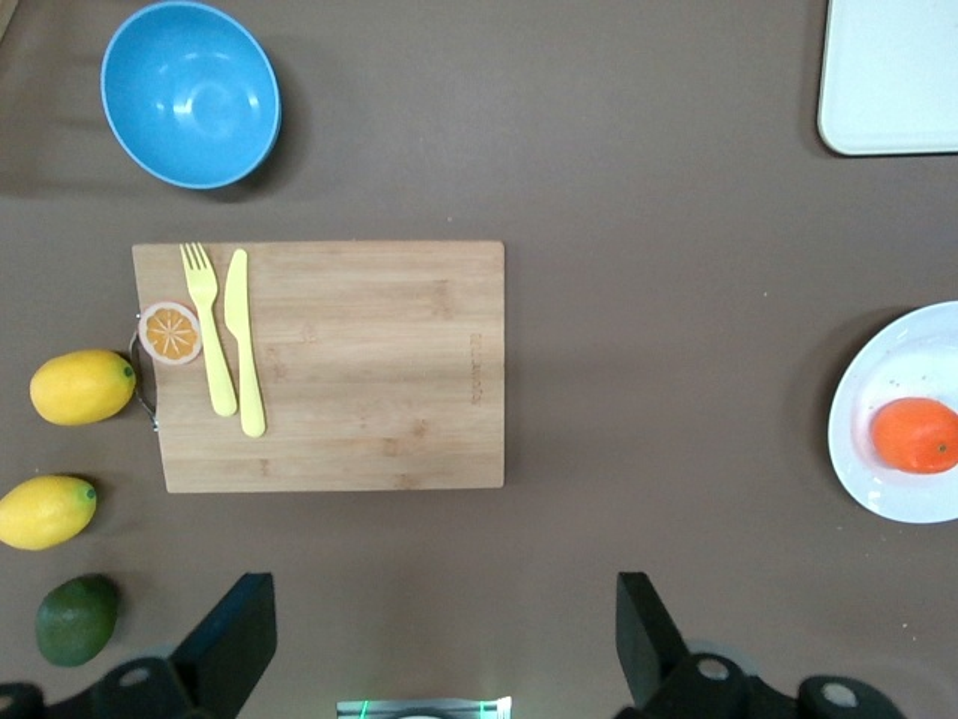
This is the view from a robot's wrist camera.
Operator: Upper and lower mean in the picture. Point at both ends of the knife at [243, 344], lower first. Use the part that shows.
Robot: [255, 437] and [231, 249]
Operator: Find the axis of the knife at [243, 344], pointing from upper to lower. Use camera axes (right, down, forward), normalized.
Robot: (0.04, 0.98, 0.21)
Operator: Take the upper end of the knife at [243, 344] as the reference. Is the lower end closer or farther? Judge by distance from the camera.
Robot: farther
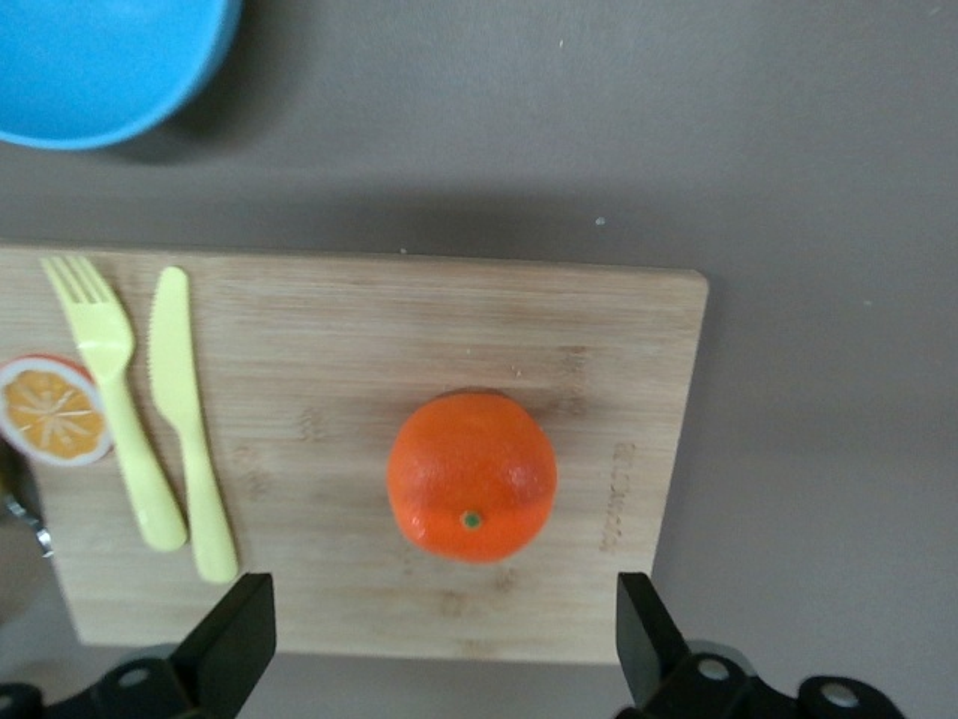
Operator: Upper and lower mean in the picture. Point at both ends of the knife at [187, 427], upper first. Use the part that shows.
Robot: [153, 268] and [222, 585]
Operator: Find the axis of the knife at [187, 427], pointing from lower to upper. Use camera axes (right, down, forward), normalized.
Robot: (0.00, -0.93, -0.37)
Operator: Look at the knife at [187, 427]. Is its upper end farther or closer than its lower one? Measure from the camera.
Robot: closer
